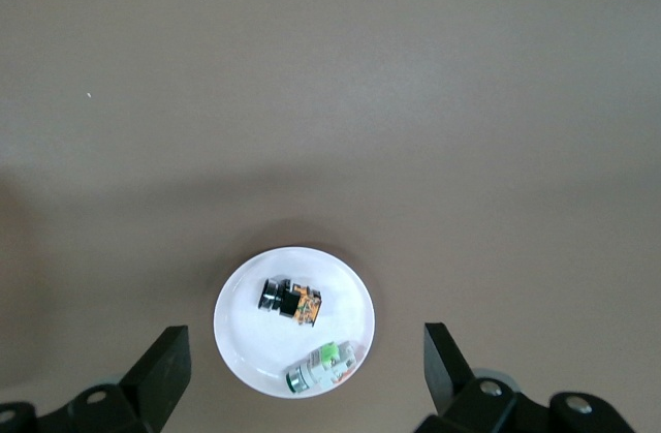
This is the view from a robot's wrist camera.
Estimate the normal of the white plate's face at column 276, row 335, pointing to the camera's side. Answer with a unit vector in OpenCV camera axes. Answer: (0.05, 0.22, -0.98)
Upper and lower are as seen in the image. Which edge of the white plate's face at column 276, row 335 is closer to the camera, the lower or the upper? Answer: upper
